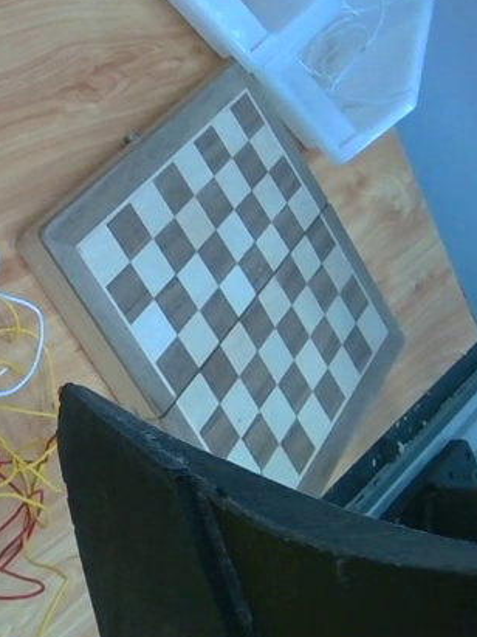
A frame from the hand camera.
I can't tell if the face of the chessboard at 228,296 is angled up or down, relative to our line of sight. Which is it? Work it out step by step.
Normal (right, down, forward): [0.81, -0.17, -0.56]
Result: Up.
